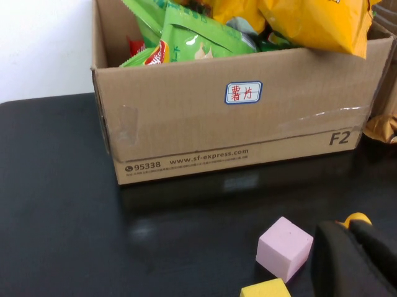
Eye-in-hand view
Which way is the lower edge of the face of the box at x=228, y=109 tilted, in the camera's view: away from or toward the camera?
Away from the camera.
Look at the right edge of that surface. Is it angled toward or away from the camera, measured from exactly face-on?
Away from the camera.
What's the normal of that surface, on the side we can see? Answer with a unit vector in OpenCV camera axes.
(0.23, 0.66, -0.71)
